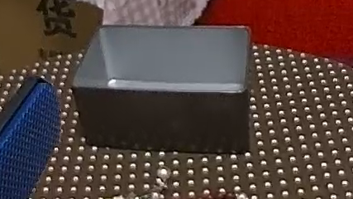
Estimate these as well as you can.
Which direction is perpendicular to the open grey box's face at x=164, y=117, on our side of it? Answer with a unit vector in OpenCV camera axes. [-0.15, 0.64, -0.75]
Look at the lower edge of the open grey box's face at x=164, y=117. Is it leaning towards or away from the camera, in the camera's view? away
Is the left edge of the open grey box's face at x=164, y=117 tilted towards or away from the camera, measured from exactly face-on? away
